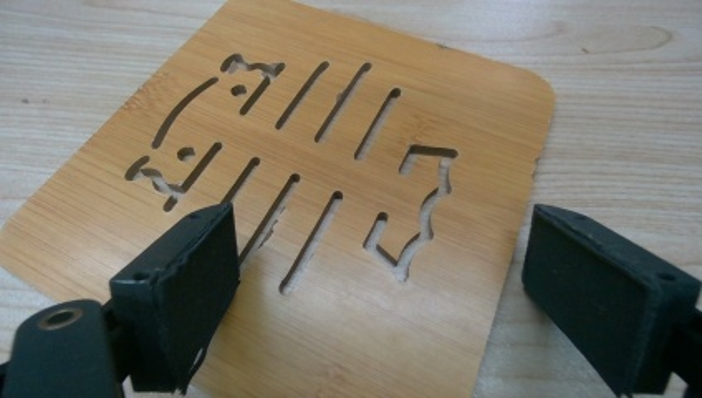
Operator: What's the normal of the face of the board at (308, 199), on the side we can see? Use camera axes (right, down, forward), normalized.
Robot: x=-0.01, y=-0.48, z=-0.88
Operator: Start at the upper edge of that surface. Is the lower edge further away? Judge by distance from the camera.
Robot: Nope
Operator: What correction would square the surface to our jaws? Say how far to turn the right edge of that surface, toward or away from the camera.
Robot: Turn it away from the camera by 1 degree
